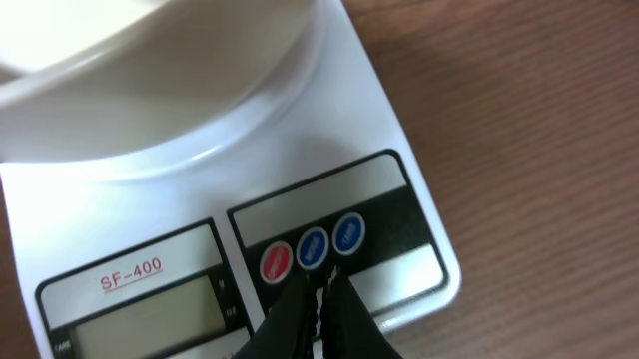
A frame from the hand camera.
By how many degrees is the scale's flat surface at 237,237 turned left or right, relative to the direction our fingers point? Right by 1 degree
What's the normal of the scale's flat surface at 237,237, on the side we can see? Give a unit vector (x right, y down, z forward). x=0.00, y=-0.13, z=-0.99
